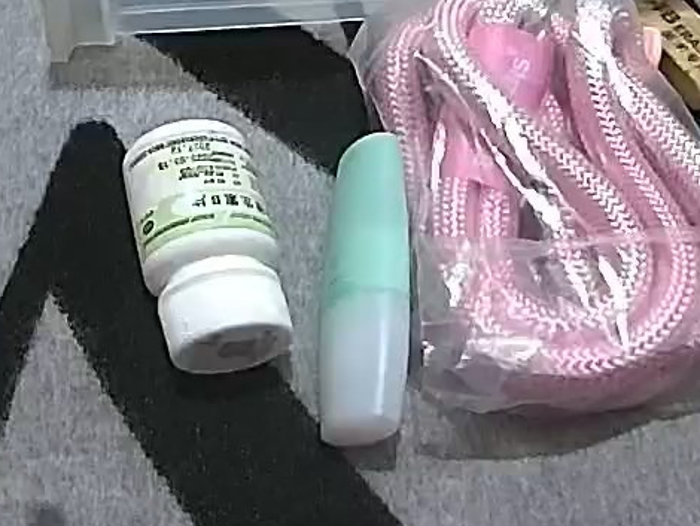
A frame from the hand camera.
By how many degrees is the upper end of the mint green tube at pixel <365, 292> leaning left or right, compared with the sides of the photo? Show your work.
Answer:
Ends: upper <371, 134>; lower <359, 449>
Result: 2 deg right
